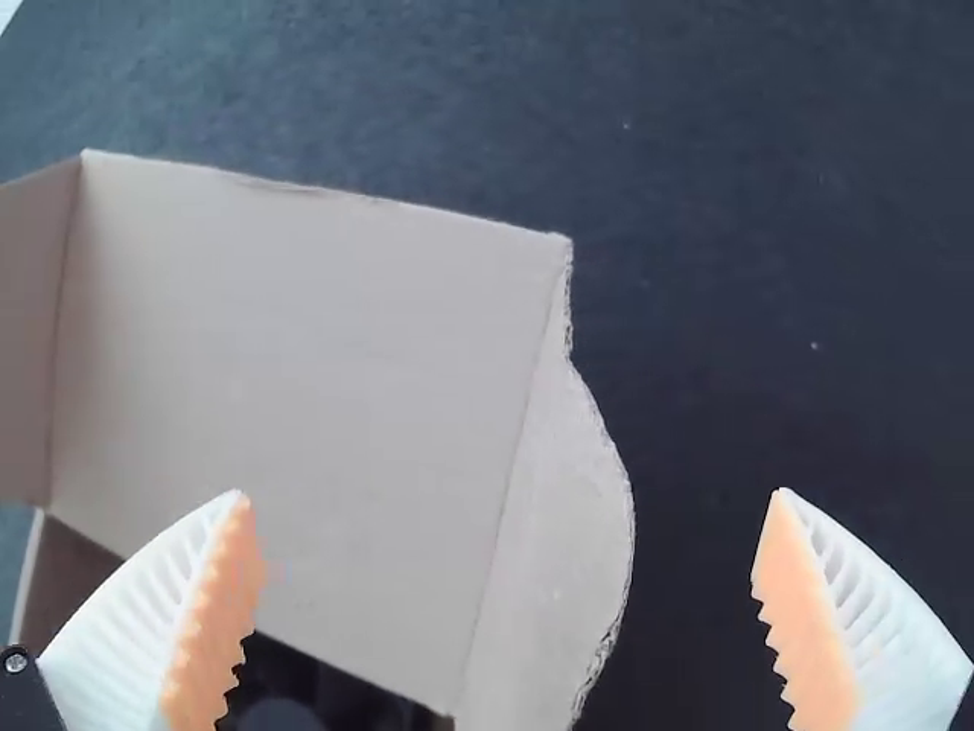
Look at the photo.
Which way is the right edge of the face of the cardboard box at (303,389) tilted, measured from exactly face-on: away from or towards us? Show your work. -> Normal (right, down, forward): [-0.34, 0.07, -0.94]
Result: towards
